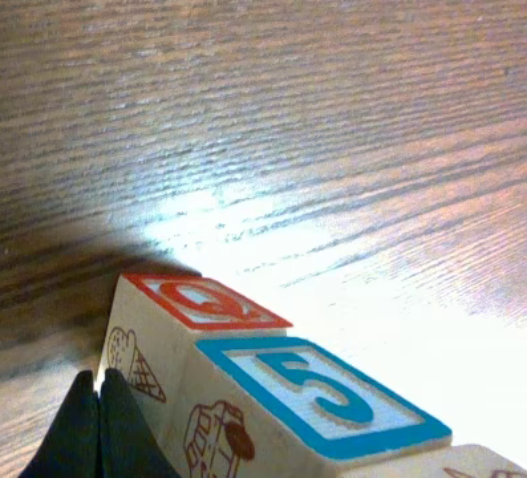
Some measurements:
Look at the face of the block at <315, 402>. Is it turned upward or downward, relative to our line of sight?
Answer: up
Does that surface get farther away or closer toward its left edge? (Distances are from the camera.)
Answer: closer
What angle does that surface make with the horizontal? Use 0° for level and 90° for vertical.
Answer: 86°
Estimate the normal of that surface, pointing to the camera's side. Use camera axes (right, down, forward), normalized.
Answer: x=0.24, y=-0.95, z=-0.19
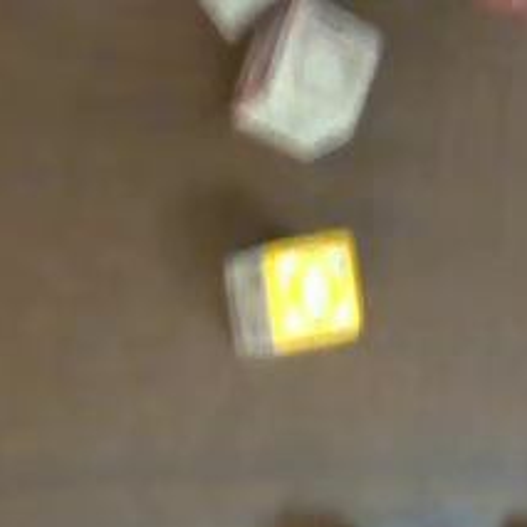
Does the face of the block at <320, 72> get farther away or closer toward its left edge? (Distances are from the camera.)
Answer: closer
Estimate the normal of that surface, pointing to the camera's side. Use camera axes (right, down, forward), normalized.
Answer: x=0.42, y=-0.06, z=-0.91
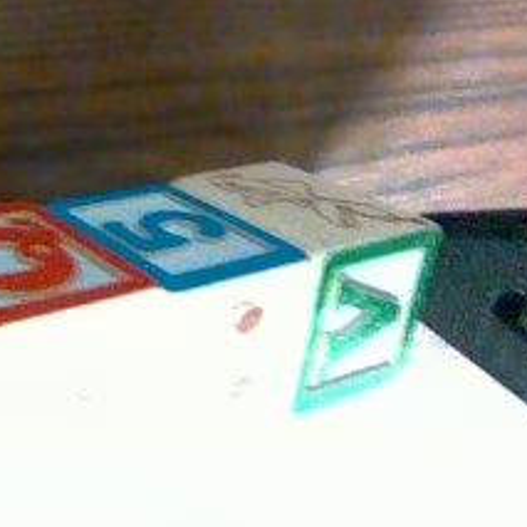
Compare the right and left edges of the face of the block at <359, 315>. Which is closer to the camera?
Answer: left
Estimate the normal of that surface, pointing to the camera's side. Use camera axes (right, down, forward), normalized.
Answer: x=0.78, y=0.35, z=-0.52
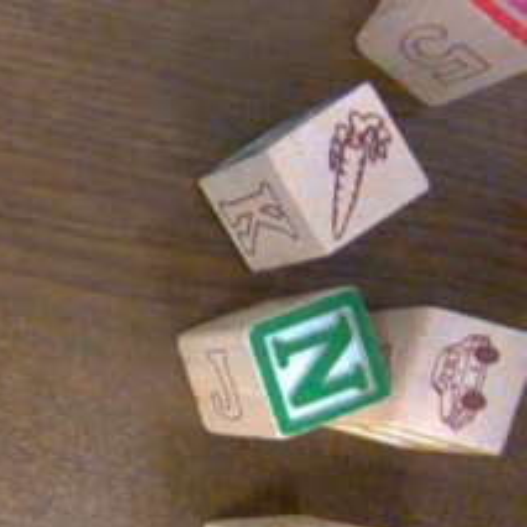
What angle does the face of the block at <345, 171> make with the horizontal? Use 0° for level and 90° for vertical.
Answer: 2°
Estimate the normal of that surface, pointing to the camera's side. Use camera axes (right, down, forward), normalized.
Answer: x=0.56, y=-0.09, z=-0.82
